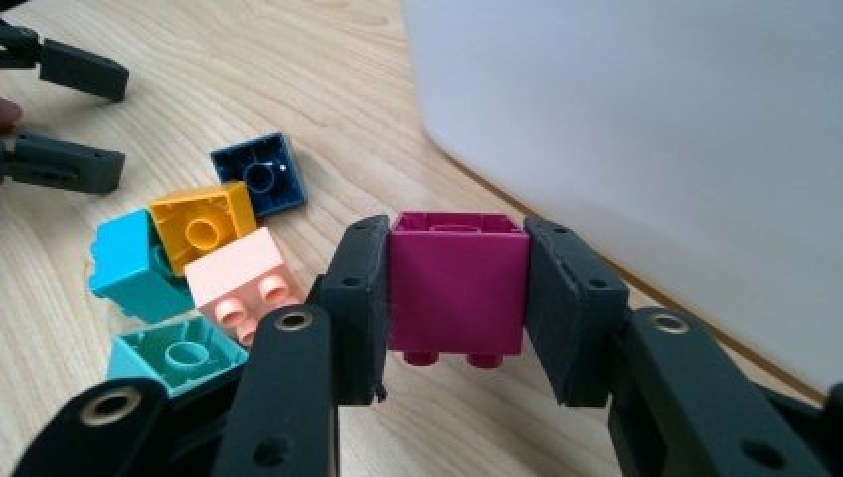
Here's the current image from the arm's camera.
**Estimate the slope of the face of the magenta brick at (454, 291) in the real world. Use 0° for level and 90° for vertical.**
47 deg

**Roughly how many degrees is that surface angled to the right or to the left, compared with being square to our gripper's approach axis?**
4 deg to the left

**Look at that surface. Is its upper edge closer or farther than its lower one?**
Closer

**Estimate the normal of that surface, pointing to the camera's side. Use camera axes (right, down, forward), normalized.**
(-0.07, 0.21, -0.98)

